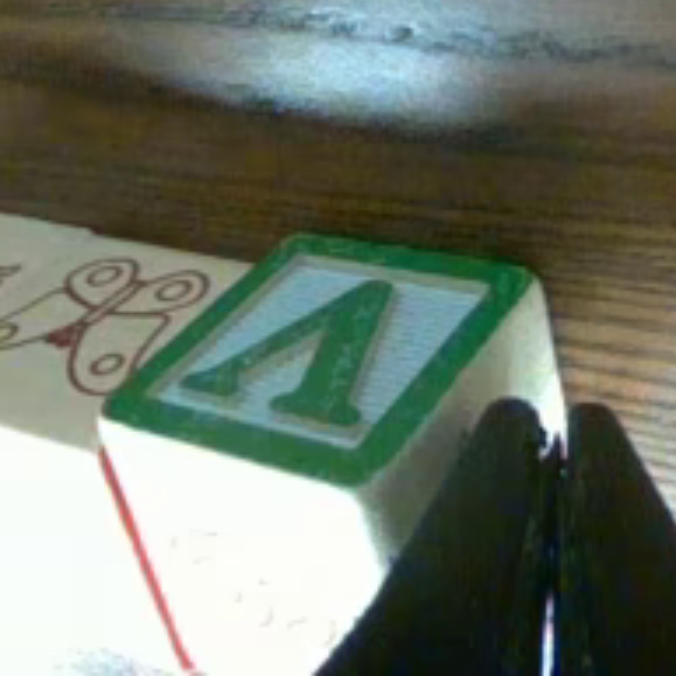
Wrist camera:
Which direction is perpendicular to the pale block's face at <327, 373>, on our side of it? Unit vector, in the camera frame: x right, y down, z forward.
x=-0.20, y=-0.79, z=-0.58
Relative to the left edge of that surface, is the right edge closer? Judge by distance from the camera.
yes
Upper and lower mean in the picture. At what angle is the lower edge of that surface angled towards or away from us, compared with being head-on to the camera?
52 degrees towards
